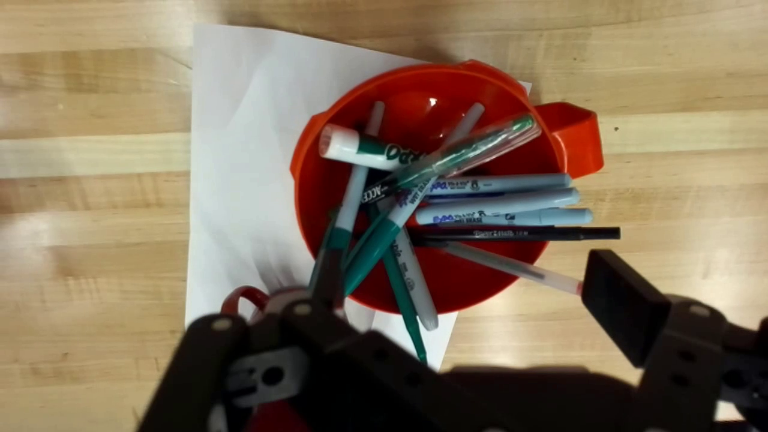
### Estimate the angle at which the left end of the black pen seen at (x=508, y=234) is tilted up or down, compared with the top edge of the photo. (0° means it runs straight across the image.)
0°

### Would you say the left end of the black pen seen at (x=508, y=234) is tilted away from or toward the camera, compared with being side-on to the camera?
Away from the camera

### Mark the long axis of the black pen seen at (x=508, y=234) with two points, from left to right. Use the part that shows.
(x=409, y=235) and (x=620, y=233)

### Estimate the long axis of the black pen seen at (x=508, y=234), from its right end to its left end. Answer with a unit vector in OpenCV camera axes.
[-0.86, 0.03, 0.50]

